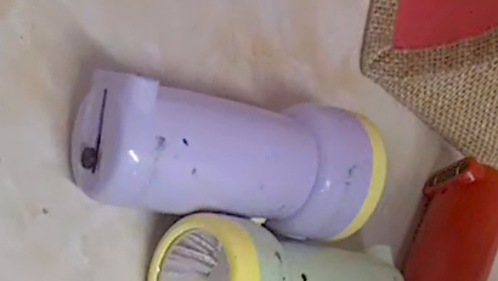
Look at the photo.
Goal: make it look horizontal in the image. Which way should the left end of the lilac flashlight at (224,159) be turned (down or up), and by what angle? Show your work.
Ends: left (71,134); right (384,186)
Result: turn it down by 9 degrees

